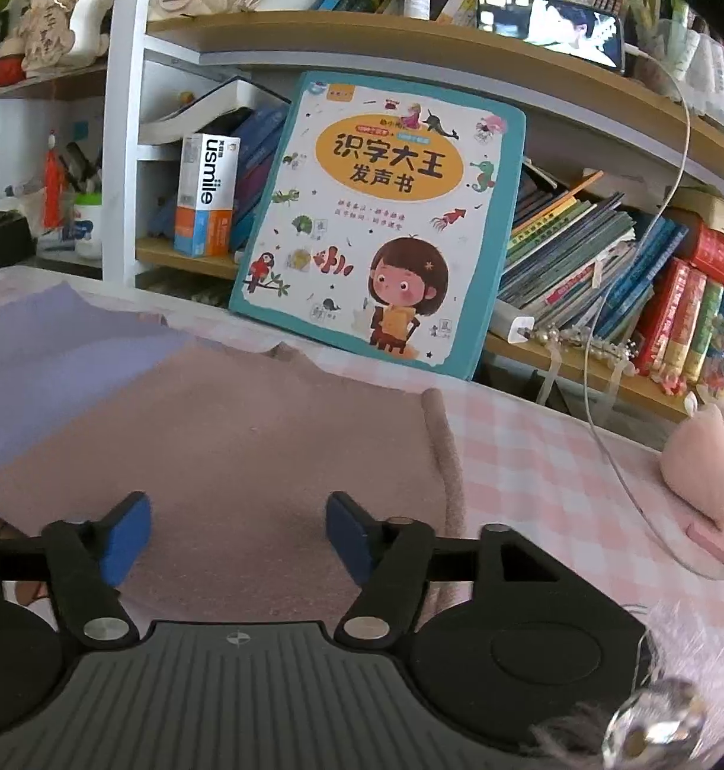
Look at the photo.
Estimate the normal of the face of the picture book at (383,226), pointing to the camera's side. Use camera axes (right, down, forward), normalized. x=-0.20, y=0.04, z=-0.98
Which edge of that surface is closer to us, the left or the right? Right
